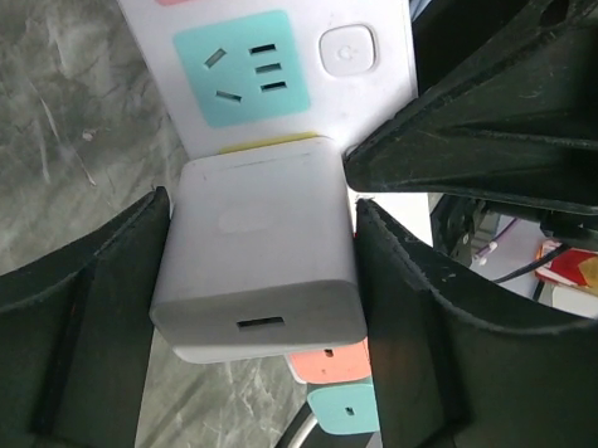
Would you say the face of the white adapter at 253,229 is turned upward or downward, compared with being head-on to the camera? upward
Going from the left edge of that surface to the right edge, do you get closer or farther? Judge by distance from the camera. closer
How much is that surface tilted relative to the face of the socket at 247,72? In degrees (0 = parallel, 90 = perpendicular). 88°
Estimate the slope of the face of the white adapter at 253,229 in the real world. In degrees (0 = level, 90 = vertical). 81°
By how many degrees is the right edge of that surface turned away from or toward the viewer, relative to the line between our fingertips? 11° toward the viewer
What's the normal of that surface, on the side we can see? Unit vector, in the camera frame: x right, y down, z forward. (-0.16, -0.65, -0.75)
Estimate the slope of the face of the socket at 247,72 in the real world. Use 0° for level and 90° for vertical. 52°
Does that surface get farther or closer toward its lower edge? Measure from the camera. farther
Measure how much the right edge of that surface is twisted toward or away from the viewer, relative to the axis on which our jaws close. 1° away from the viewer
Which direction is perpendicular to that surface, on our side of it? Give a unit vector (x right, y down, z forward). (0.03, 0.73, -0.69)
